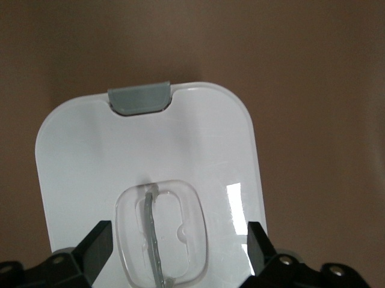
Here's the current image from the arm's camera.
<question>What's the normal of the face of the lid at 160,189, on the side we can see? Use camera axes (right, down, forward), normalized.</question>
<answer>[0.10, 0.07, -0.99]</answer>
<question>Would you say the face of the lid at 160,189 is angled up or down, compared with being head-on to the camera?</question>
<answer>down</answer>
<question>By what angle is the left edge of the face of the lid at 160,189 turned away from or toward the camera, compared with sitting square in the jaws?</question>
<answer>6° toward</answer>
